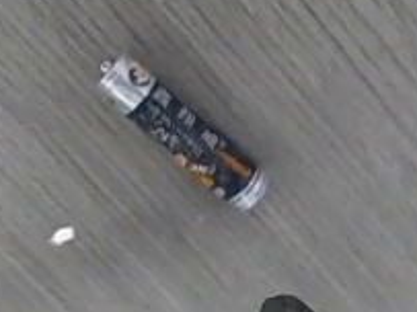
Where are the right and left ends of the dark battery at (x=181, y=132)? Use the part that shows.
(x=258, y=201) and (x=104, y=63)

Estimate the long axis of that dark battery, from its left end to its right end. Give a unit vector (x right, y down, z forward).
[0.71, 0.64, 0.30]

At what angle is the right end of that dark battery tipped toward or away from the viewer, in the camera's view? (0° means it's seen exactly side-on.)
Away by 15 degrees

